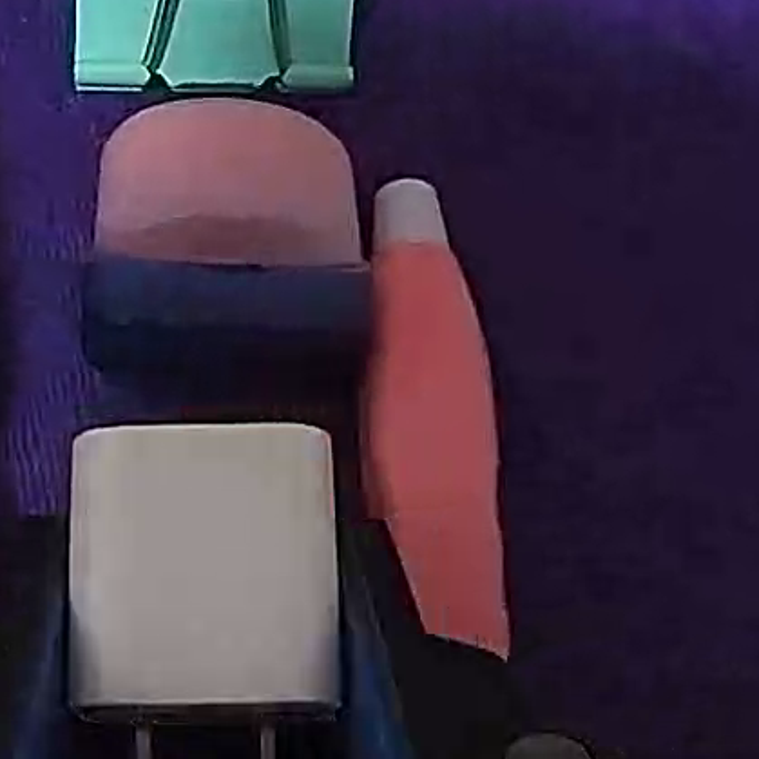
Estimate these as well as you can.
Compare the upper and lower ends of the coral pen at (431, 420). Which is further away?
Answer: upper
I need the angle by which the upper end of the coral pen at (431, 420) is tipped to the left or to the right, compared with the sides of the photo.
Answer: left by 7 degrees
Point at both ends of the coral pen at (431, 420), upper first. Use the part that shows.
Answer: (398, 180) and (456, 661)
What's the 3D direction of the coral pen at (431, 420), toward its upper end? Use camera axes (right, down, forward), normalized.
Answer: (-0.10, -0.92, 0.37)
